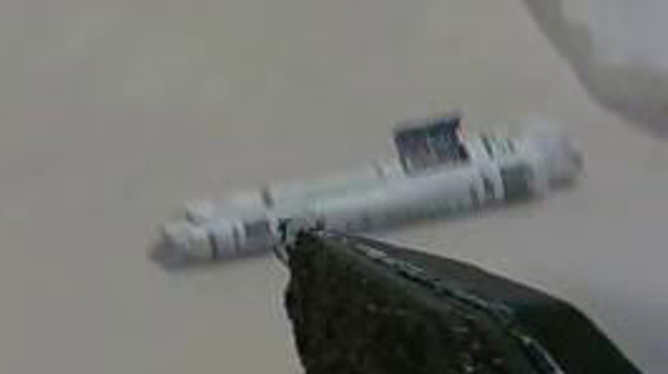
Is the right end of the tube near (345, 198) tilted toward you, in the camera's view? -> No
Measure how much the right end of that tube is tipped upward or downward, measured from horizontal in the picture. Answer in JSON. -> {"direction": "up", "degrees": 13}
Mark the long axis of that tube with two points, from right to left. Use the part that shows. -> (577, 144) and (147, 245)
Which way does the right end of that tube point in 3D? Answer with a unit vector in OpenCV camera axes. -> (0.95, -0.25, 0.17)
